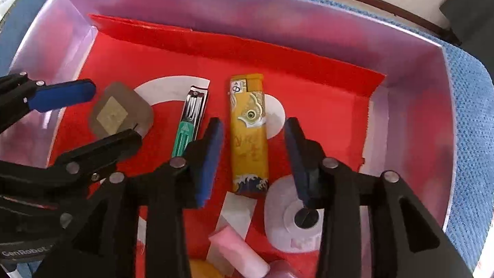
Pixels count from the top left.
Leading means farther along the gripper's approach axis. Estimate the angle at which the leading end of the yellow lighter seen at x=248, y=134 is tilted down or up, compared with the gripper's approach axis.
52 degrees up
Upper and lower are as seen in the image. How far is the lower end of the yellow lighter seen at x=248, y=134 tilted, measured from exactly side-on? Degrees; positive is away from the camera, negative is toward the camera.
-6
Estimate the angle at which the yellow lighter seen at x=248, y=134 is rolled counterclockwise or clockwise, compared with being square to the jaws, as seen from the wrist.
6 degrees counterclockwise
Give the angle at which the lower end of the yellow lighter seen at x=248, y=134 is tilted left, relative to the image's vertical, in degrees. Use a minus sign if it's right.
-4
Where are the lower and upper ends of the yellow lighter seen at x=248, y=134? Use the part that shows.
x=253, y=194 and x=244, y=74
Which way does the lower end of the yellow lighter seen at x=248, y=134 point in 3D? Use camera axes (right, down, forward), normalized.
[0.07, 0.99, -0.08]
